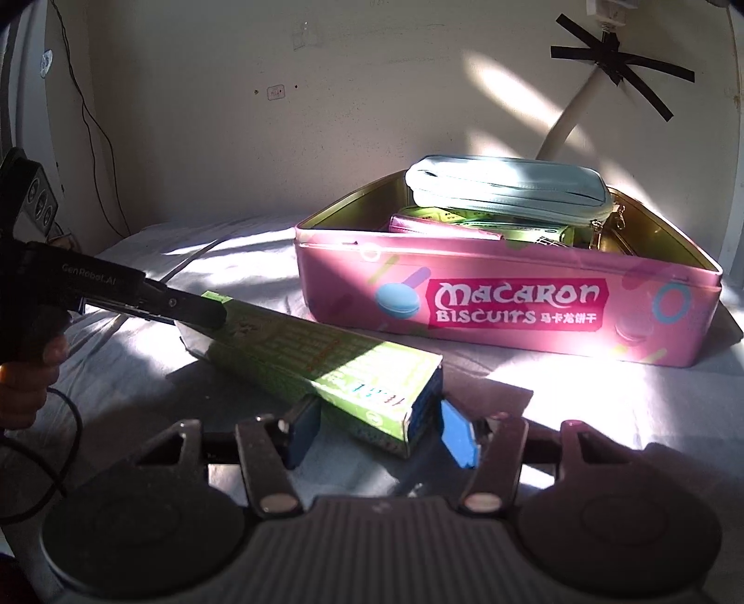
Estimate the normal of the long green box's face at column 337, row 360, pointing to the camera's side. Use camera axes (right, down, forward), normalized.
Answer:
x=-0.14, y=-0.81, z=-0.58
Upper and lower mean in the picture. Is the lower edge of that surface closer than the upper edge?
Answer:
Yes
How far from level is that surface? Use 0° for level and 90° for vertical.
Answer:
5 degrees
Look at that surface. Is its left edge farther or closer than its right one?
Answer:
Farther
